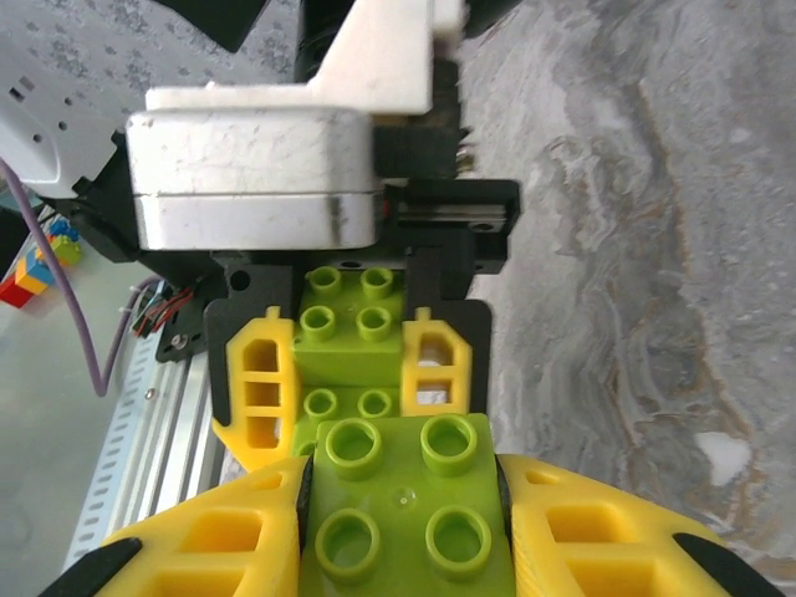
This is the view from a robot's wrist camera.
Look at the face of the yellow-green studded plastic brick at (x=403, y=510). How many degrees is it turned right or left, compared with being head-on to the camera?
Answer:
left by 4°
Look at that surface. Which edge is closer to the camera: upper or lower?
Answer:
lower
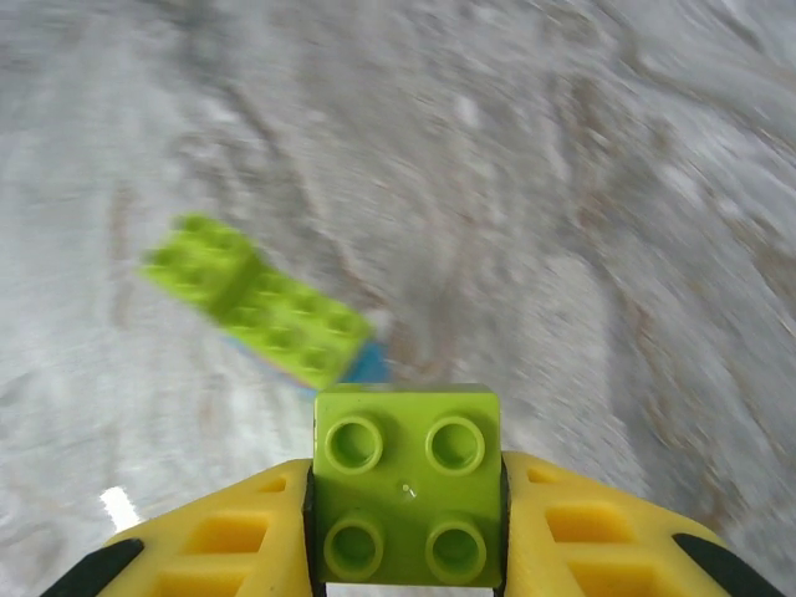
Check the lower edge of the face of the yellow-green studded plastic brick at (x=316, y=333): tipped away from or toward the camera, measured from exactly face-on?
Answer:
toward
